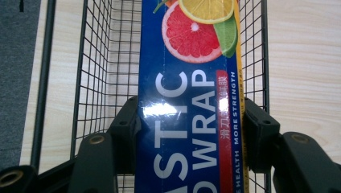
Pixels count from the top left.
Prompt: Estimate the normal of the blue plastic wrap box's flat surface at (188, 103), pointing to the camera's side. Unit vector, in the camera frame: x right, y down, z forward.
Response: x=-0.01, y=-0.14, z=-0.99

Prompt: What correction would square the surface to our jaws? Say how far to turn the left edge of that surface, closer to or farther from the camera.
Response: turn it 1° closer to the camera

